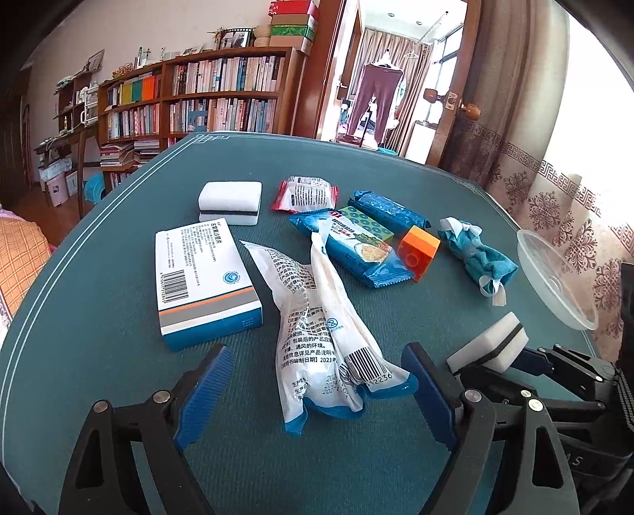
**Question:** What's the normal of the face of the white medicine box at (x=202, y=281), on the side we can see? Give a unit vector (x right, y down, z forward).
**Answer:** (0.17, -0.74, -0.65)

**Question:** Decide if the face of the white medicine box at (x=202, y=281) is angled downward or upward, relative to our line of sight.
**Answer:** Up.

